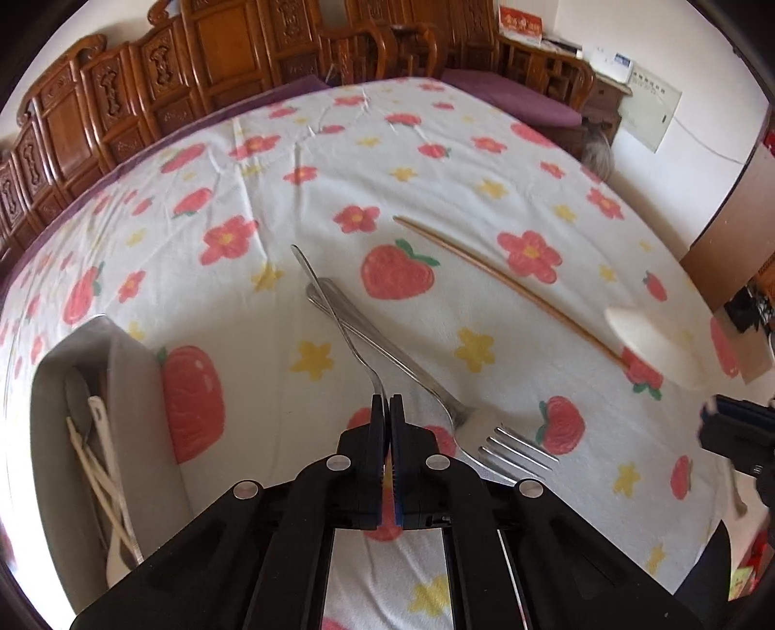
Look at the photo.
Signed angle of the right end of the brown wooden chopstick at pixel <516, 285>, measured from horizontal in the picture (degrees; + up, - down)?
-33

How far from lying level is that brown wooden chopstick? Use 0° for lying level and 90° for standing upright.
0°

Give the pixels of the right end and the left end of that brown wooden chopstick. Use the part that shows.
<627, 369> and <393, 215>

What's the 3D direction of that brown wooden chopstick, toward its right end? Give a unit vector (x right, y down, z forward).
(0.78, 0.54, -0.32)

